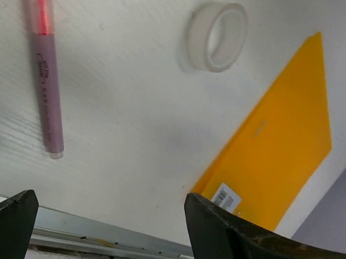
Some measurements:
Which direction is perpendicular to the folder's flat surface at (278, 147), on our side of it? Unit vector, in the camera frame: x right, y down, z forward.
x=0.68, y=0.36, z=-0.65
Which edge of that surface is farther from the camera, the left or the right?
right
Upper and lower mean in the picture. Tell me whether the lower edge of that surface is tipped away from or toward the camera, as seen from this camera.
away
